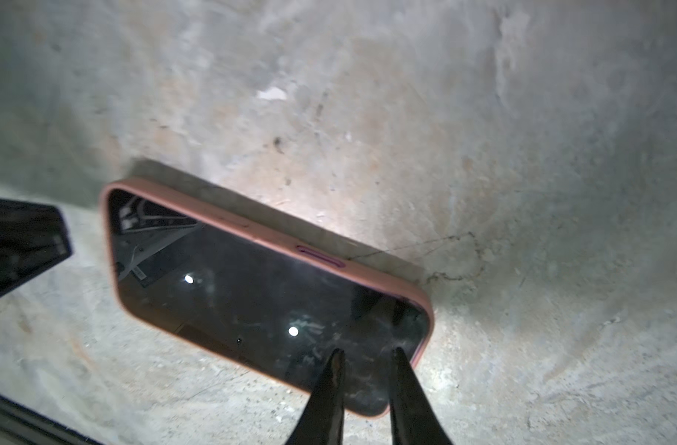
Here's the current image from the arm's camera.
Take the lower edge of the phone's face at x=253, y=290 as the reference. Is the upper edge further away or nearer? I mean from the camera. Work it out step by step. Normal (right, down, forward): (-0.26, 0.37, -0.89)
Result: nearer
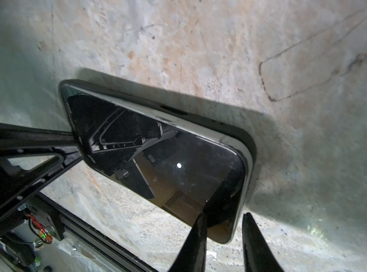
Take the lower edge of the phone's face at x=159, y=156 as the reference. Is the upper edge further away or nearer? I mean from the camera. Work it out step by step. Normal (right, down, forward): (-0.57, 0.40, -0.72)
Result: nearer
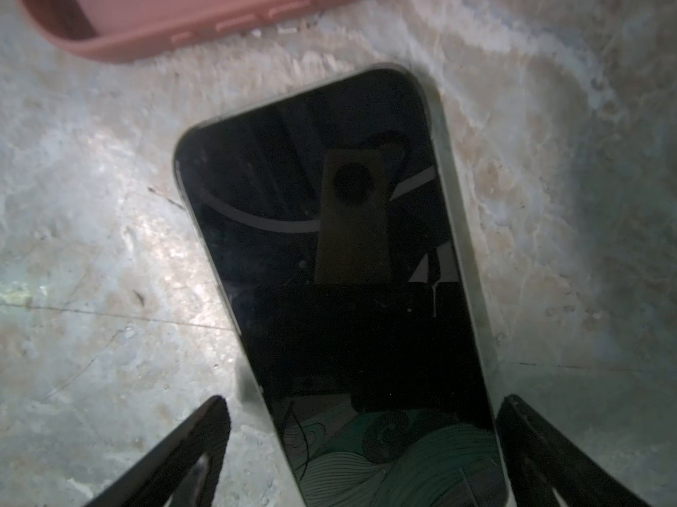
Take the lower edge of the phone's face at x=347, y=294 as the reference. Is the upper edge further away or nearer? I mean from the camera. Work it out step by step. Normal (right, down, forward): (-0.06, 0.23, -0.97)
Result: nearer
